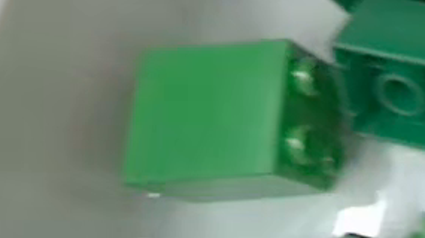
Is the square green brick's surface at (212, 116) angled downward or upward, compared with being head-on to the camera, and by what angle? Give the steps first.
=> Normal (right, down, forward): [-0.56, -0.16, -0.81]
Result: 11° up
